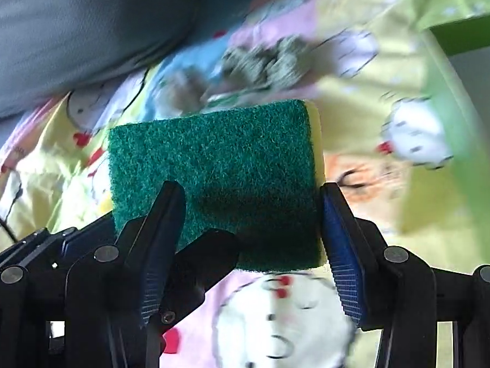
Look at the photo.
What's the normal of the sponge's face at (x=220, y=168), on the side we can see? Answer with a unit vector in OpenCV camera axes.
(-0.32, 0.09, -0.94)

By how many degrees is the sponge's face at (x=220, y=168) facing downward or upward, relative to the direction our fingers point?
upward by 22 degrees

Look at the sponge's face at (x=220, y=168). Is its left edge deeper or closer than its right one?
deeper

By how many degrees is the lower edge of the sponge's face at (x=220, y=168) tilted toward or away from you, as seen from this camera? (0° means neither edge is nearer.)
away from me by 3 degrees

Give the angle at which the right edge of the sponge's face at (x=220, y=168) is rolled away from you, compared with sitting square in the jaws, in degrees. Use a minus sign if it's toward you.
-18

